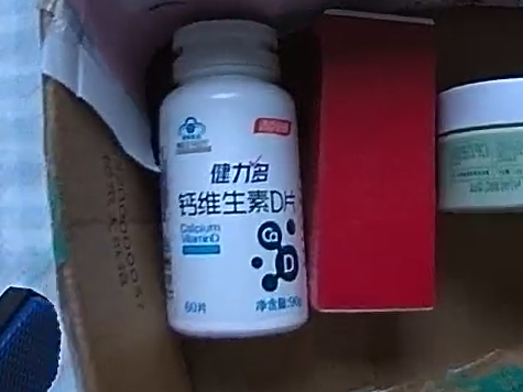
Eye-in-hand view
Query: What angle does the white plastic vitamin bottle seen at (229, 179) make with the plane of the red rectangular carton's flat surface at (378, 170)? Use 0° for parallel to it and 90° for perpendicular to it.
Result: 3°
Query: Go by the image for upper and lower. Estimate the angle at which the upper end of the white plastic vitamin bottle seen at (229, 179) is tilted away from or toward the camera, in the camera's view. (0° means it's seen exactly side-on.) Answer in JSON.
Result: {"direction": "away", "degrees": 9}
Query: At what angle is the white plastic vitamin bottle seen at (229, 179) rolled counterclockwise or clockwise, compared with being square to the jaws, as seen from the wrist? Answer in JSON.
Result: {"direction": "counterclockwise", "degrees": 6}
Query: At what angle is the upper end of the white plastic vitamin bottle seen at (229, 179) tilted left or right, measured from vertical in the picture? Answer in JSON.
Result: {"direction": "left", "degrees": 3}
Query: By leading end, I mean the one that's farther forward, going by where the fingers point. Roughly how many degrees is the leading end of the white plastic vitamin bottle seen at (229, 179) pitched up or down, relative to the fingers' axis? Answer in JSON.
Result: {"direction": "up", "degrees": 61}
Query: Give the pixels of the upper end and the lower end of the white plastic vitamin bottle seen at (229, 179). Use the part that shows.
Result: (223, 19) and (241, 339)
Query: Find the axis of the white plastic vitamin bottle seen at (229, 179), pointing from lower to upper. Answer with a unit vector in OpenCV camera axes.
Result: [-0.06, -0.99, 0.12]
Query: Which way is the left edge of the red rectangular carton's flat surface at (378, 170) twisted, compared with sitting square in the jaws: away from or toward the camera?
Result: toward
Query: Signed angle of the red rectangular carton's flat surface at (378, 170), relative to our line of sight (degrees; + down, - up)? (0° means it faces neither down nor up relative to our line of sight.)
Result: -6
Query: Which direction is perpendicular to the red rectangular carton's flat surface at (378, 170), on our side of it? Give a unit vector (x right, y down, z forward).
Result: [0.06, -0.06, -1.00]
